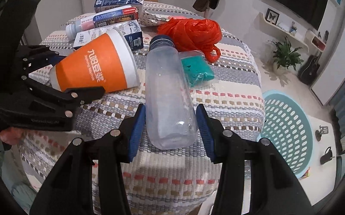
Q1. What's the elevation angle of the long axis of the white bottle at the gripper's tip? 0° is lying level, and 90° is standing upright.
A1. 1 degree.

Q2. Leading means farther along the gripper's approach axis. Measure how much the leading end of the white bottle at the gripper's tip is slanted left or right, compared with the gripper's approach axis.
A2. 7 degrees left.

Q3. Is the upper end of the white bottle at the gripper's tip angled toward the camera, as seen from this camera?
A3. No.

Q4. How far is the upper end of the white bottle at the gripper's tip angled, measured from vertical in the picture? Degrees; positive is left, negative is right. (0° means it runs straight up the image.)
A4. 6

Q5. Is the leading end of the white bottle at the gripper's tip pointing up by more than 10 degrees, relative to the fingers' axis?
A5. Yes.

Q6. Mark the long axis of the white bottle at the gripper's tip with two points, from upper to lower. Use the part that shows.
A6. (161, 34) and (173, 148)

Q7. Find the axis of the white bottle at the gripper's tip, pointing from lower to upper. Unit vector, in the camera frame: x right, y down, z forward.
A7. [-0.11, -0.86, 0.49]

